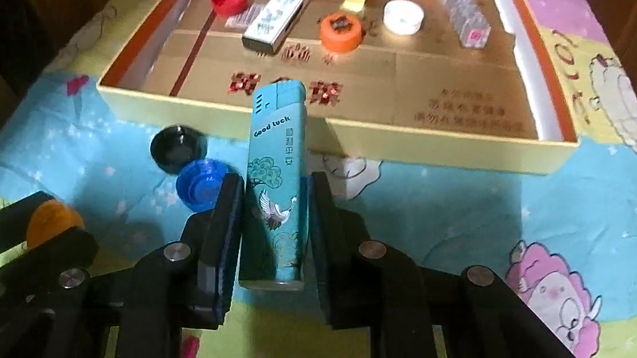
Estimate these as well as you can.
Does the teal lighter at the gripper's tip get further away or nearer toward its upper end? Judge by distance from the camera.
further away
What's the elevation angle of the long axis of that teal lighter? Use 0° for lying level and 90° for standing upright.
5°
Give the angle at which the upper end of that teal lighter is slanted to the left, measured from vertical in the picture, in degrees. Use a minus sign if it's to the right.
-3
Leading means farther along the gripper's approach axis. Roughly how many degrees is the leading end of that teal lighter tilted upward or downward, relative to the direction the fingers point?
38° up
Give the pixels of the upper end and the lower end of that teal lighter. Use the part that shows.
(281, 79) and (271, 290)
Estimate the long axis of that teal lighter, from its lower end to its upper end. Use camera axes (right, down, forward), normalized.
(-0.02, -0.92, 0.39)
